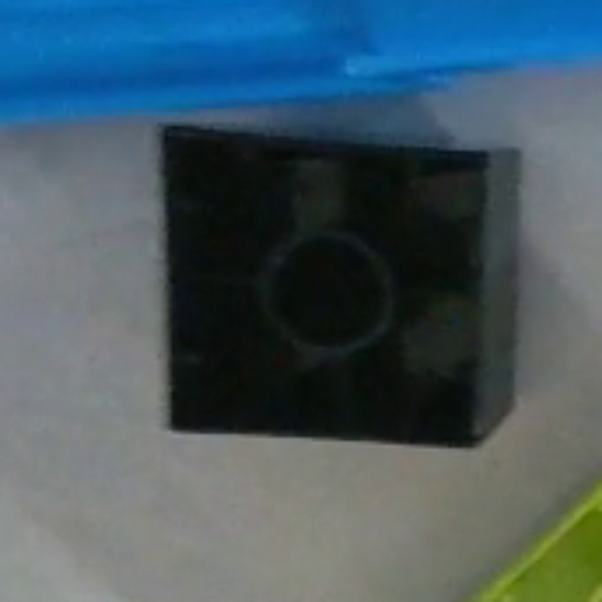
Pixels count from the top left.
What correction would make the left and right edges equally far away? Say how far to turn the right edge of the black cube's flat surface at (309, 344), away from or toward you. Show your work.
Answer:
Normal (right, down, forward): (-0.33, 0.12, -0.93)
Result: turn it away from me by 19°
